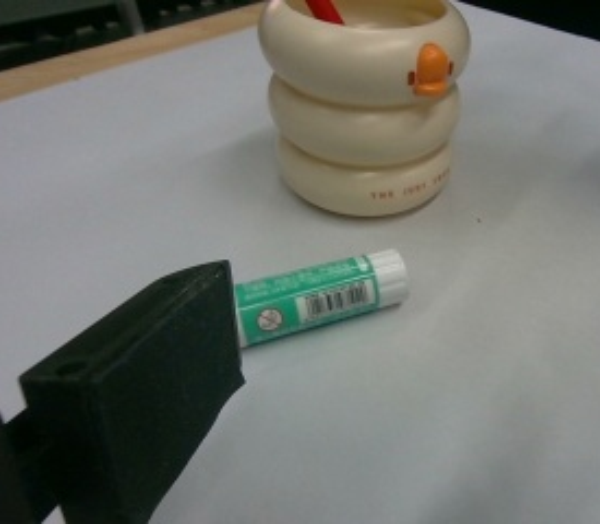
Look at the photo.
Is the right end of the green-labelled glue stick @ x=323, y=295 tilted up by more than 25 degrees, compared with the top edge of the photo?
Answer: No
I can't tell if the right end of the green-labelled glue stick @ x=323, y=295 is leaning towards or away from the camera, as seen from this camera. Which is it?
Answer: Away
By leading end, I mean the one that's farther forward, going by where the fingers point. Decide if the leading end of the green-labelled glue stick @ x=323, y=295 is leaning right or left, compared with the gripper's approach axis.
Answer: Right
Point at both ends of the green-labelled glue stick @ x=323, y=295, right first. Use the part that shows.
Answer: x=406, y=274 and x=234, y=318
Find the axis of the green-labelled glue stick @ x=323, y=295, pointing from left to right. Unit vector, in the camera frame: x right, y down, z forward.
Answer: [0.97, -0.23, 0.12]
